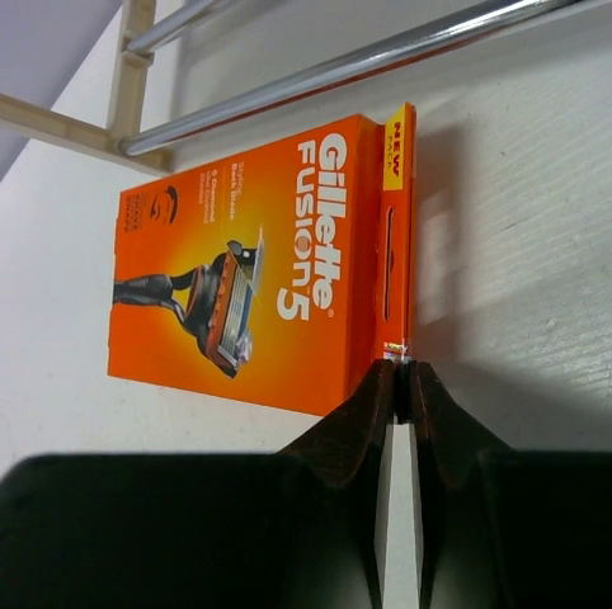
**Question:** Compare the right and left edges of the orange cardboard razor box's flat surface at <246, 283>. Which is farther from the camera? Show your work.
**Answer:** Normal (right, down, forward): (-0.74, -0.06, -0.68)
Result: The left edge.

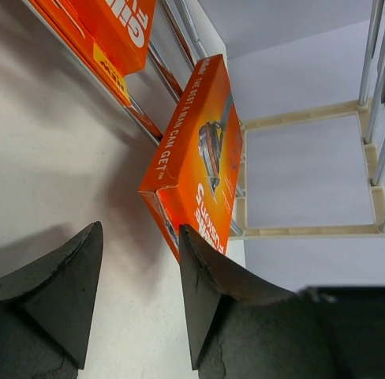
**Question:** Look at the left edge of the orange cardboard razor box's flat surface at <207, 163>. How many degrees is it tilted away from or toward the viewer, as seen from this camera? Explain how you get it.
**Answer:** Normal (right, down, forward): (0.94, -0.08, -0.35)
Result: 73 deg toward the viewer.

